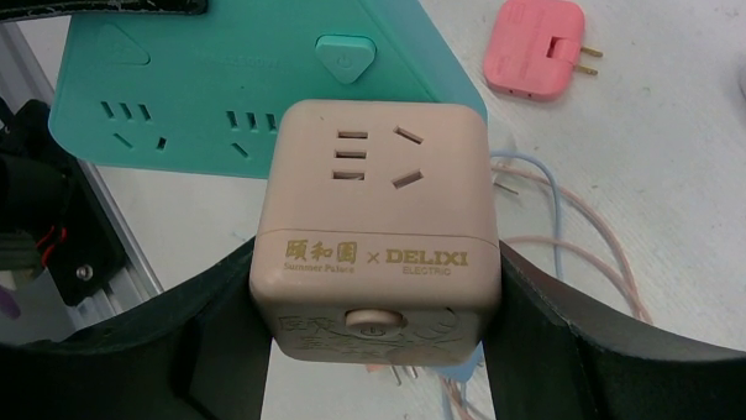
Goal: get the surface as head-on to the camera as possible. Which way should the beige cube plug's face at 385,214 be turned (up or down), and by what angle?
Turn it down by 28°.
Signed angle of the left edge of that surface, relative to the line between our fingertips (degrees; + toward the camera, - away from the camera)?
0
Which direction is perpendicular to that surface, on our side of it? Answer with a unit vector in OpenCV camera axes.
[-0.01, -0.48, -0.88]
